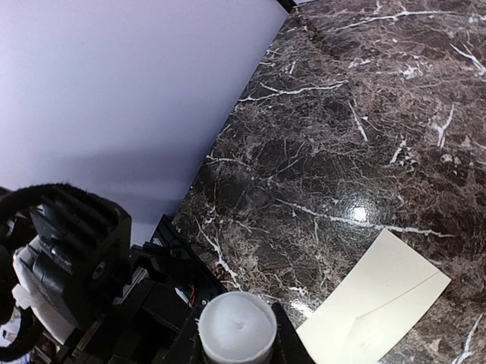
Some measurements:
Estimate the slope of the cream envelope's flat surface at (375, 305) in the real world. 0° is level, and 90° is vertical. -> 0°
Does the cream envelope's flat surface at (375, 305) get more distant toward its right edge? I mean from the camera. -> Nope
